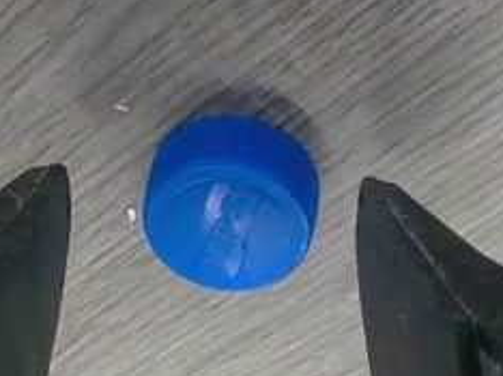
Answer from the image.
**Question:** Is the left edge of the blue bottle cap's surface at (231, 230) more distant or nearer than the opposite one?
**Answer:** More distant.

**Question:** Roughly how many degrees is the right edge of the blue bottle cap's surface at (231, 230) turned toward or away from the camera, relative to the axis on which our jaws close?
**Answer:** 7 deg toward the camera.

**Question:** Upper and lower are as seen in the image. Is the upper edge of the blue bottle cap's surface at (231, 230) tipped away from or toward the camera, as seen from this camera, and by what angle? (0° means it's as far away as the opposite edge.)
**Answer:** 34 deg toward the camera.

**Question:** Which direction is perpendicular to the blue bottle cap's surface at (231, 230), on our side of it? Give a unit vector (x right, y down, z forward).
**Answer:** (-0.10, 0.52, -0.85)

